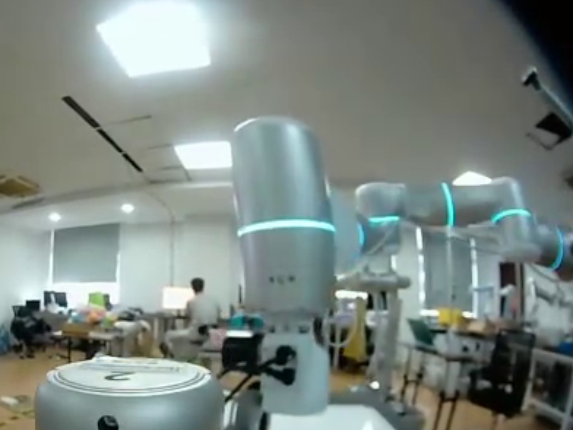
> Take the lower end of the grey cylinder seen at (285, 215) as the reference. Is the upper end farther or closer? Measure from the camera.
farther
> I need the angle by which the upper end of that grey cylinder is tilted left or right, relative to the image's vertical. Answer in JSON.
{"direction": "left", "degrees": 5}
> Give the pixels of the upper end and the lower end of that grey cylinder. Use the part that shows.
(271, 117) and (288, 314)
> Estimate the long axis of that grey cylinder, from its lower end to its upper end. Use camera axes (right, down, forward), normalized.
[-0.06, -0.98, 0.21]
